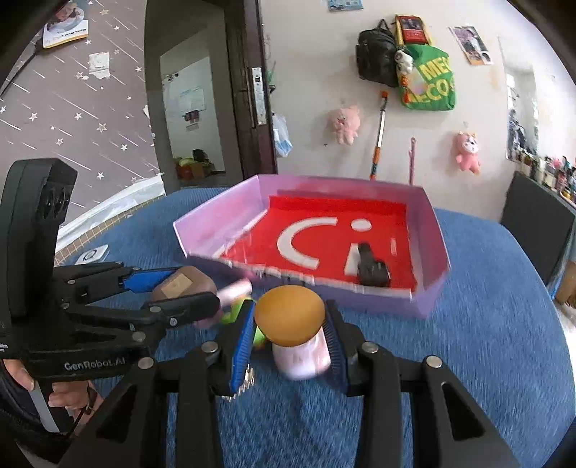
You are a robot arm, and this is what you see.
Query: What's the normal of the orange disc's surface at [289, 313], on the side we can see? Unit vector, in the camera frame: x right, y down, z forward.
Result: x=-0.15, y=-0.75, z=-0.64
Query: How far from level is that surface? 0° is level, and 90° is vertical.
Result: 12°.
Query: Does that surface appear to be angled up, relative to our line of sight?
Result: Yes.
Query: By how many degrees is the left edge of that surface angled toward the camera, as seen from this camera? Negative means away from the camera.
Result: -9
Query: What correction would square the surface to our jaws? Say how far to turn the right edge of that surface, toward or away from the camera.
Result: Turn it 9° away from the camera.
